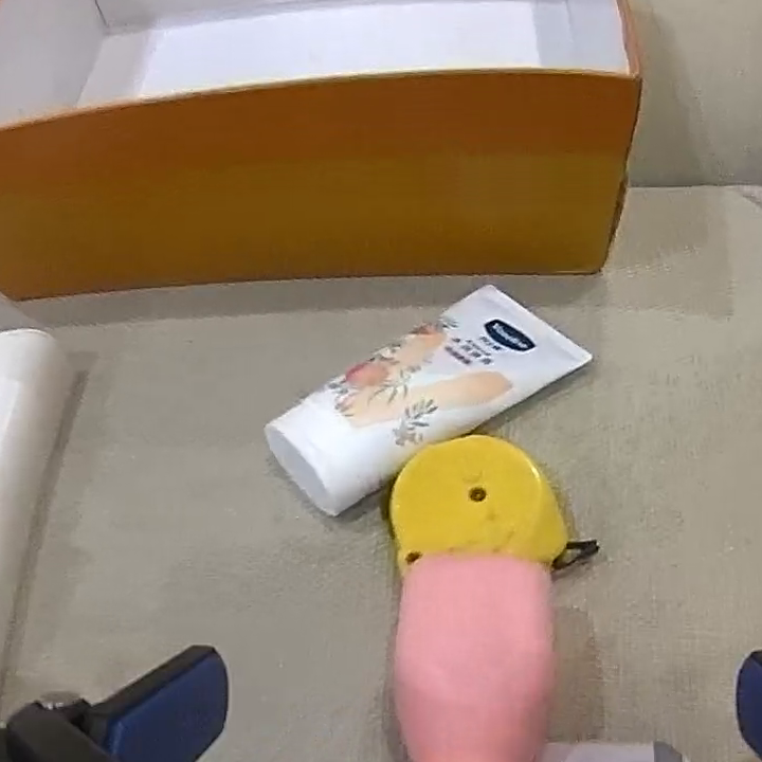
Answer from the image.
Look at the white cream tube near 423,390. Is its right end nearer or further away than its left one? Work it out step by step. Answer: Ends: right 564,308; left 284,474
Axis, left to right (right, down, forward): [0.76, -0.43, 0.48]
Result: Further away
